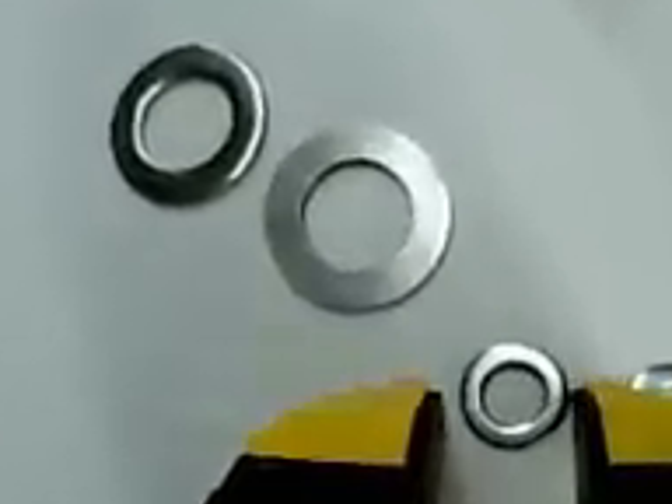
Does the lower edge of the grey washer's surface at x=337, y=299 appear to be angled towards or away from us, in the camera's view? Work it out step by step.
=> Normal (right, down, forward): [-0.23, -0.23, -0.95]
Result: Towards us.
